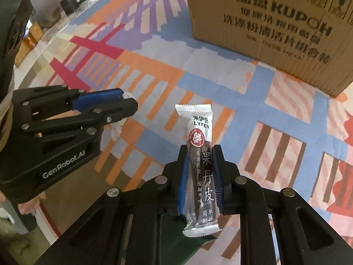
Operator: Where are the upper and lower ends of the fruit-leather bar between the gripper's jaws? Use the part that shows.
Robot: (199, 103) and (200, 236)
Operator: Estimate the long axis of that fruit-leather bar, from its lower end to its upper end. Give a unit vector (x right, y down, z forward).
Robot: x=0.04, y=-0.97, z=0.26
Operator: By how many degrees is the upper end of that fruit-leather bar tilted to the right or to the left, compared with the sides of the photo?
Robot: 0°
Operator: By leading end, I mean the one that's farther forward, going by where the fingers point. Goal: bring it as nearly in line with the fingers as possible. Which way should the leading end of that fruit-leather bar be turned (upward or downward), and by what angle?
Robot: turn it 51° downward
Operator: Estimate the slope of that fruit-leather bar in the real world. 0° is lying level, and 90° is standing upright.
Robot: 4°
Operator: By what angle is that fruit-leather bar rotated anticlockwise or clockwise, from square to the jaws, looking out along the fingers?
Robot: 1° anticlockwise
